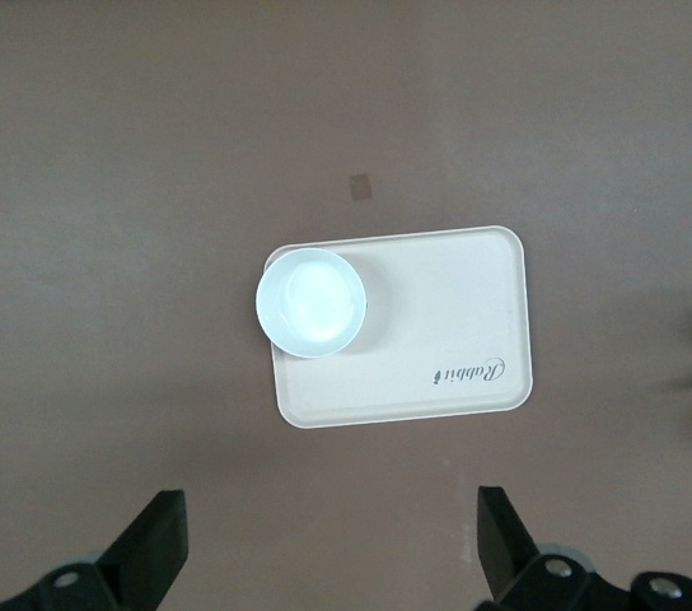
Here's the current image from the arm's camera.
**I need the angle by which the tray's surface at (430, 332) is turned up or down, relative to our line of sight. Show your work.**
Normal (right, down, forward): x=-0.05, y=0.06, z=-1.00
Result: 6° down

